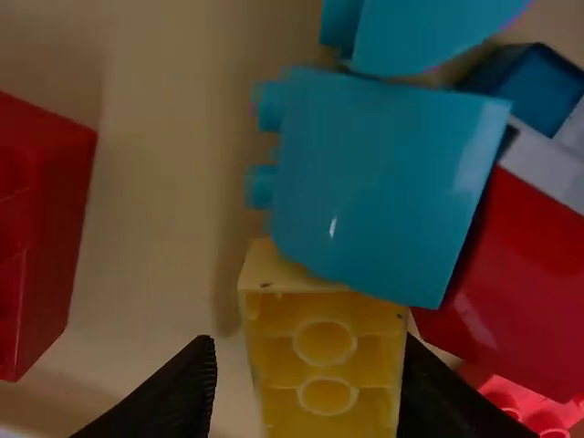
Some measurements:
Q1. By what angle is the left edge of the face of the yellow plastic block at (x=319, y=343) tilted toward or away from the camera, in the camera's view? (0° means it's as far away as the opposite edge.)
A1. away by 2°

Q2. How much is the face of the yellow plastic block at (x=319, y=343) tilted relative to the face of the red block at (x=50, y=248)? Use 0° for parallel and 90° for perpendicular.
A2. 89°

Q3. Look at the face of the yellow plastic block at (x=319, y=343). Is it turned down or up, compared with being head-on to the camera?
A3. down

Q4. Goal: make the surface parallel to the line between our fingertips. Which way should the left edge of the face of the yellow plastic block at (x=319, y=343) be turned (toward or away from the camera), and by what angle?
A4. turn it toward the camera by 4°

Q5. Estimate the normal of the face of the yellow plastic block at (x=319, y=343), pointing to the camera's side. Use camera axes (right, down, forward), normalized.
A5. x=-0.09, y=0.39, z=-0.92

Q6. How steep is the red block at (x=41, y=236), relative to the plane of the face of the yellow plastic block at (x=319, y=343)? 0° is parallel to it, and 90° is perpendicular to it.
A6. 1°

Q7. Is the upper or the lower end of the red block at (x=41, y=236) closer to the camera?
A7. upper

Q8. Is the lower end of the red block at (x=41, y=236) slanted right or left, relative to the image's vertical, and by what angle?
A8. left by 4°

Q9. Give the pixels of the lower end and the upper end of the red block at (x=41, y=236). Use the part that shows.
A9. (x=32, y=377) and (x=49, y=102)

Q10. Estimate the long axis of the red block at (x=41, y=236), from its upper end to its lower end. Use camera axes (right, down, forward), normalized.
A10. x=-0.35, y=0.84, z=0.41

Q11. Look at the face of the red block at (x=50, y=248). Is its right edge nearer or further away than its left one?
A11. further away

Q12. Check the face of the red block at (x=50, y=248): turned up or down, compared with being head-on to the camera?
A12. down

